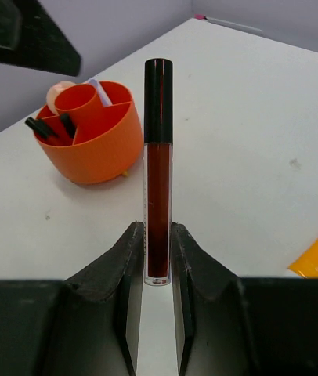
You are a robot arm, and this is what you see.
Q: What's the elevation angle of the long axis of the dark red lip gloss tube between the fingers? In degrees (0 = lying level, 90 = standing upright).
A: 41 degrees
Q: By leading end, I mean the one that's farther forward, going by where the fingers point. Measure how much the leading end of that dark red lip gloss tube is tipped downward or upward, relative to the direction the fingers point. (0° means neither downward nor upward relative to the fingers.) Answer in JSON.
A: {"direction": "up", "degrees": 43}
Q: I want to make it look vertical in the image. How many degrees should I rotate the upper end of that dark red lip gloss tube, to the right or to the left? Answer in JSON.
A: {"turn": "none", "degrees": 0}
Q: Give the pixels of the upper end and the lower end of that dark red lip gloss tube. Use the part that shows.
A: [158, 58] and [160, 285]
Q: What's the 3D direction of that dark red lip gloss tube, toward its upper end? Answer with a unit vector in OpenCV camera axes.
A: x=-0.01, y=-1.00, z=-0.03
